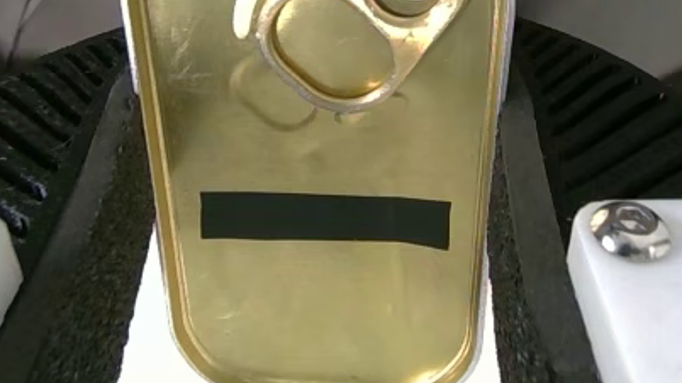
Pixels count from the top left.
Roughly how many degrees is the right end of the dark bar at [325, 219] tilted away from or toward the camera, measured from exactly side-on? 6 degrees toward the camera
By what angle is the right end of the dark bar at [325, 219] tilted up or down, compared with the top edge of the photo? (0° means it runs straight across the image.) 2 degrees down
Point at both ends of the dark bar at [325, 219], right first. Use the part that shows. [450, 222] and [198, 214]
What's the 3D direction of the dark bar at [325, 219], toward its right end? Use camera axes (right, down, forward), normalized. [1.00, 0.03, -0.09]
